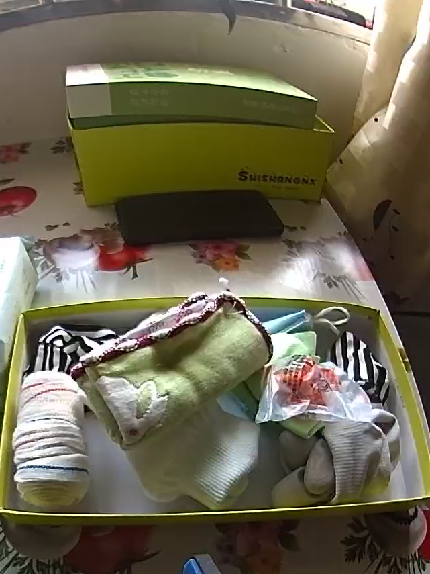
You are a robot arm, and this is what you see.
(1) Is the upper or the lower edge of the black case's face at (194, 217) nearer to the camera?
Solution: the lower edge
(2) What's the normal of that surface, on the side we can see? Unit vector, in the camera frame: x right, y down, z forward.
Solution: x=0.10, y=-0.70, z=-0.71
